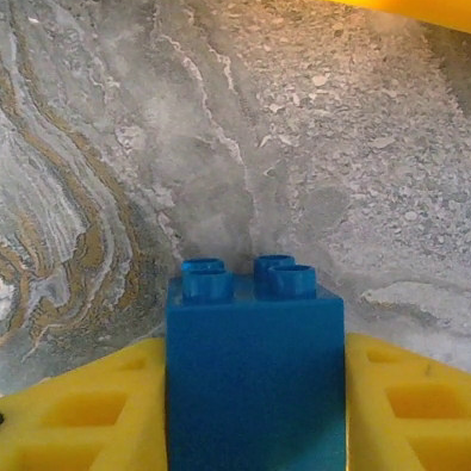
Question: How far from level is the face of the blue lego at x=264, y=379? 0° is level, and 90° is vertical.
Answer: 4°.

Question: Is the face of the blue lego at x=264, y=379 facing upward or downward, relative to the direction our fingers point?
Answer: Up.

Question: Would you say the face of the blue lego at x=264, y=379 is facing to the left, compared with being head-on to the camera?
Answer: Nope.

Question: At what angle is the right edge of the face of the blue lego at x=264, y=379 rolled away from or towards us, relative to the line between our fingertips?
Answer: 7° away.

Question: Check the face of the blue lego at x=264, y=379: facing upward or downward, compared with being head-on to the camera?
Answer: Down.

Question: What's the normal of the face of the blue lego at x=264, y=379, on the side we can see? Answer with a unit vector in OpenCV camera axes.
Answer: [0.09, 0.11, -0.99]

